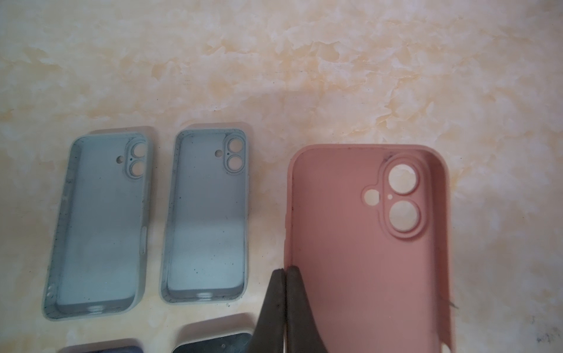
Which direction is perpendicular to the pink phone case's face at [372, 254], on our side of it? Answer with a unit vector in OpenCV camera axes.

(-0.07, -0.02, -1.00)

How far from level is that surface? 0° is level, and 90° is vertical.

13°

